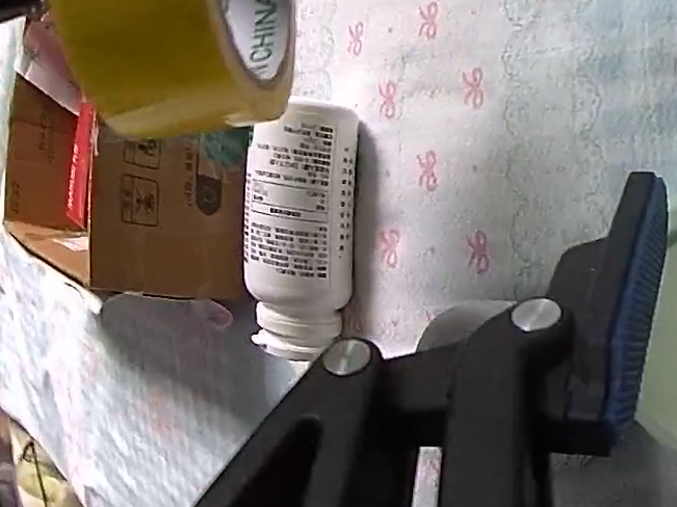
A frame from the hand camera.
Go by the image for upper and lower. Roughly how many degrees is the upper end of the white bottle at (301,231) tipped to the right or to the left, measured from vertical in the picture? right by 3°
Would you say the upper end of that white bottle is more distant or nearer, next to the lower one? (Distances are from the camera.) nearer
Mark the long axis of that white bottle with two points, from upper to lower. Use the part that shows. (313,100) and (300,362)
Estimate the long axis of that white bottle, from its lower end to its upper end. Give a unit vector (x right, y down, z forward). (0.09, -0.98, -0.17)
